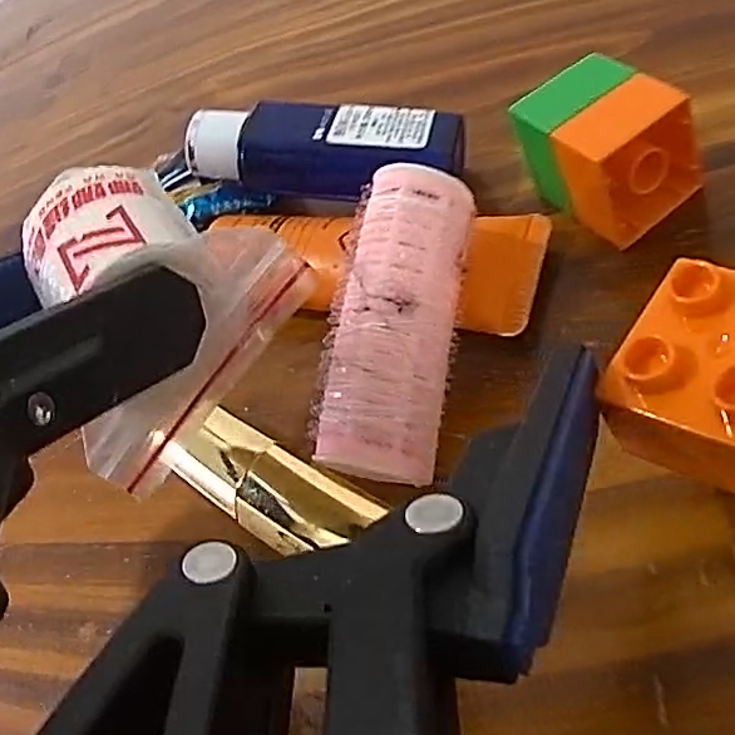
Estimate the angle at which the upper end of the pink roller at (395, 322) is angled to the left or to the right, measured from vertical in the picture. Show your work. Ends: upper (427, 167); lower (372, 478)
Result: 10° right
